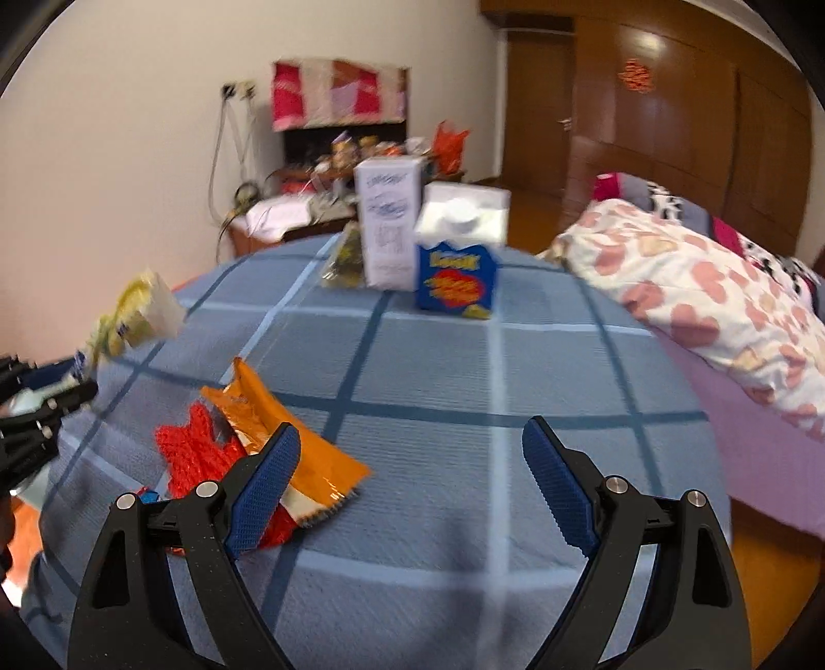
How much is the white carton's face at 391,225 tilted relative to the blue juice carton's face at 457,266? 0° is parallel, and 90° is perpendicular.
4°
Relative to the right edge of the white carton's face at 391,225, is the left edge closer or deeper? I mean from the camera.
deeper
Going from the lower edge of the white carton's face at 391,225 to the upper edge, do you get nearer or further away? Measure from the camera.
nearer
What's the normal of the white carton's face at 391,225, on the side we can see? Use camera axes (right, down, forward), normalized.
x=-0.20, y=0.63, z=-0.75
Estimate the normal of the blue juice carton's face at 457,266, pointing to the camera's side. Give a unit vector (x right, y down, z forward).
x=-0.24, y=0.58, z=-0.78
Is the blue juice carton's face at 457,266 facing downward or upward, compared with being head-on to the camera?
downward
